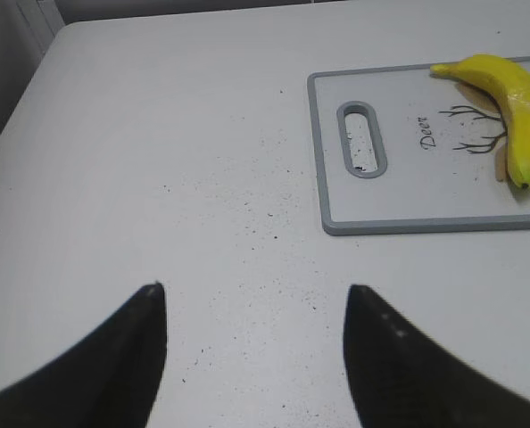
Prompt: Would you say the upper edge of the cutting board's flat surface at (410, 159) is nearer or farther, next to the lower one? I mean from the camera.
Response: Farther.

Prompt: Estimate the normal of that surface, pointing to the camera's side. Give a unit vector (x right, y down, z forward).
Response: x=-0.08, y=-0.59, z=-0.80

